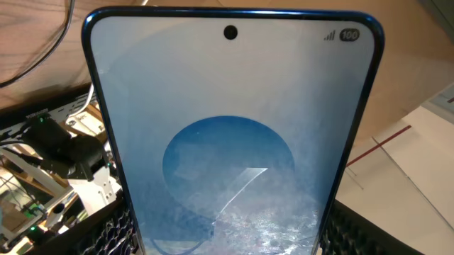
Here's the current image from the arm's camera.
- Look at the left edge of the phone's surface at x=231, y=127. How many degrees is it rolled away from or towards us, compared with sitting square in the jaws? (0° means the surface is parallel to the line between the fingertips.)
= away by 2°
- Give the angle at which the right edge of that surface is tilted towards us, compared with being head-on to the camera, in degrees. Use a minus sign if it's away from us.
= 1
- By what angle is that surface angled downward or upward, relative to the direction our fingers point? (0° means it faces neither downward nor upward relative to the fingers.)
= 0°
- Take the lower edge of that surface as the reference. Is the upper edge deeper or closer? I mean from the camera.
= closer
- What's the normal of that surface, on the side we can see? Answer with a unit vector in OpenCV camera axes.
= x=-0.04, y=0.44, z=-0.89
